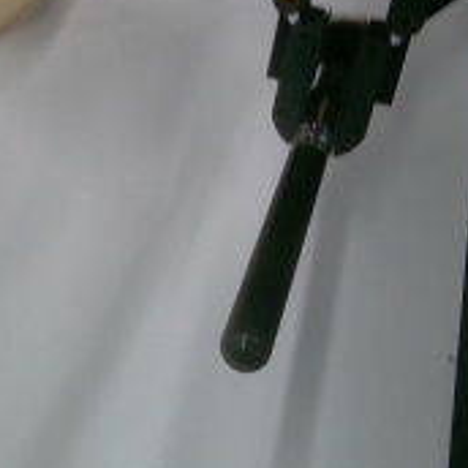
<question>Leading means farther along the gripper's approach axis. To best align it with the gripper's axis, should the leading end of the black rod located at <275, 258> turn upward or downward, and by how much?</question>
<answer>turn it downward by 24°</answer>
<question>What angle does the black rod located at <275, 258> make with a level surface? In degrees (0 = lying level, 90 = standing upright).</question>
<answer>12°</answer>
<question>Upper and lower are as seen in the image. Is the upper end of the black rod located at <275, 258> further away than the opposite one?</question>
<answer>yes</answer>
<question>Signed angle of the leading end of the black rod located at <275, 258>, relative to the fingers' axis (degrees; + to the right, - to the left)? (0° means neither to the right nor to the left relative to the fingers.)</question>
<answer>23</answer>
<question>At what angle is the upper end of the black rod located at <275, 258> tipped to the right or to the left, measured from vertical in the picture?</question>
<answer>to the right by 18°</answer>
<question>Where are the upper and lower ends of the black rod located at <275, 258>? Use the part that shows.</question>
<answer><310, 147> and <239, 370></answer>
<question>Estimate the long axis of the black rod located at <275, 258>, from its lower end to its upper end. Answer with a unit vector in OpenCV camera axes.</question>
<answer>(0.27, -0.68, 0.68)</answer>
